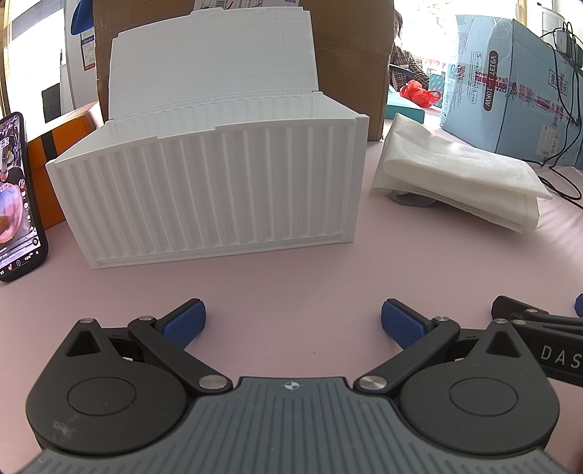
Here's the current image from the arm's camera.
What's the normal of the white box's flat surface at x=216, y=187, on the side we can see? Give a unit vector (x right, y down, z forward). [0.16, 0.61, -0.77]
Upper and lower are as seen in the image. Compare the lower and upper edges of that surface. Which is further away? the lower edge
